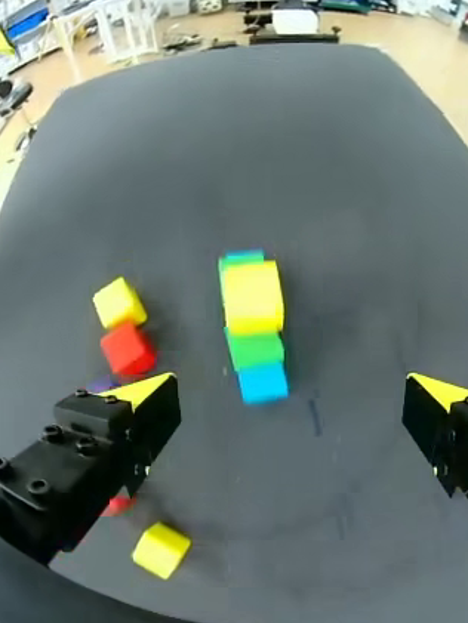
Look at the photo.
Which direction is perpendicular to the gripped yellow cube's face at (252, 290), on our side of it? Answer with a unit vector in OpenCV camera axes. x=-0.14, y=-0.32, z=-0.94
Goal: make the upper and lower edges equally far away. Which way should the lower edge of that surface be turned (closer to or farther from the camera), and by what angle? turn it 23° farther from the camera
